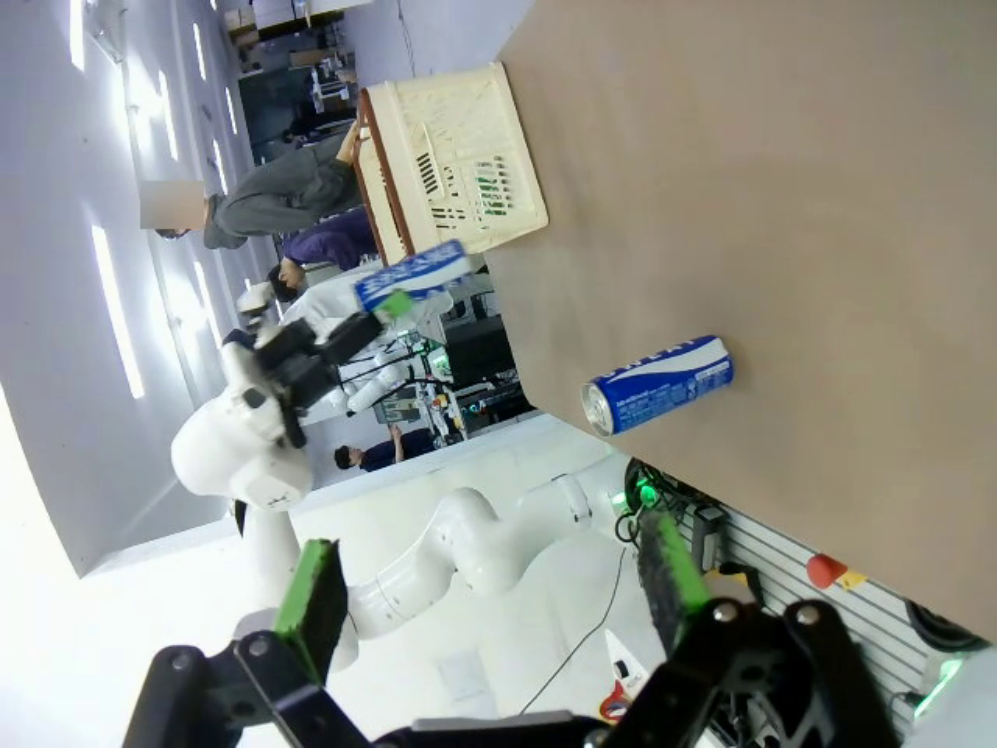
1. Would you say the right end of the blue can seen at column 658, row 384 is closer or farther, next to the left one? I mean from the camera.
farther
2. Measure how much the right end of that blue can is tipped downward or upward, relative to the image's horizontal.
25° up
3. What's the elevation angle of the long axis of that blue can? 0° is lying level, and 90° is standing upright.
86°
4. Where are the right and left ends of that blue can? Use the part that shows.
column 727, row 350 and column 587, row 417
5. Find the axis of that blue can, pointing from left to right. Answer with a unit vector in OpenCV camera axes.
[0.90, -0.38, 0.22]
